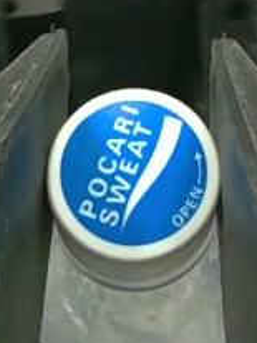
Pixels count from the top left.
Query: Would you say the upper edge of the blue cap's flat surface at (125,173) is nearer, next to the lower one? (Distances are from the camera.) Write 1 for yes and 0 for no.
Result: 0
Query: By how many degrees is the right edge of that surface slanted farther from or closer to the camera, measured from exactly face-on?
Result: 3° closer to the camera.
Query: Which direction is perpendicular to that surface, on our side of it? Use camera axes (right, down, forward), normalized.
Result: [-0.05, -0.24, -0.97]
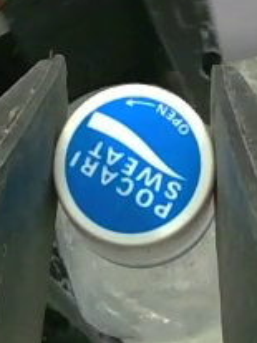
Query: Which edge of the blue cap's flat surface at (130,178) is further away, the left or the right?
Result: The left edge.
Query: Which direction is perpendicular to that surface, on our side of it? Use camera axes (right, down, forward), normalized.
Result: [-0.16, -0.13, -0.98]
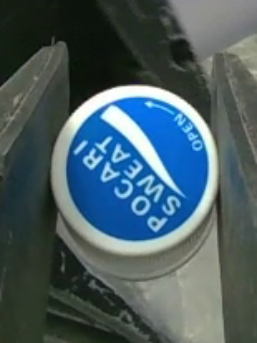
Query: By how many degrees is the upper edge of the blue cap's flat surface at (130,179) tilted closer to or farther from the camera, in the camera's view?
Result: 6° farther from the camera.
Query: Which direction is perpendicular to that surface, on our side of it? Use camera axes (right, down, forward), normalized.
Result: [0.00, -0.12, -0.99]
